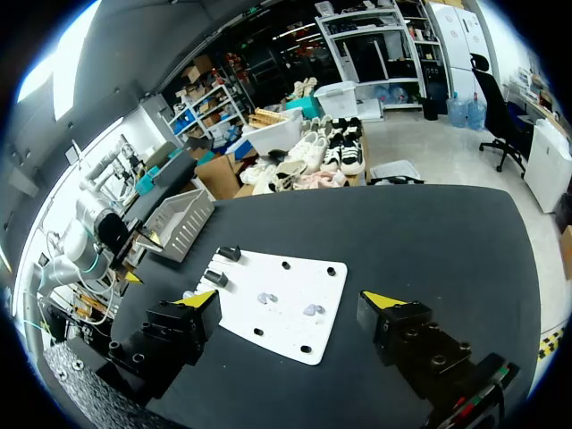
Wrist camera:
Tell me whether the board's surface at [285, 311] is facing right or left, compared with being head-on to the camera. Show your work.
Normal (right, down, forward): x=-0.40, y=-0.66, z=-0.63
Result: Left.

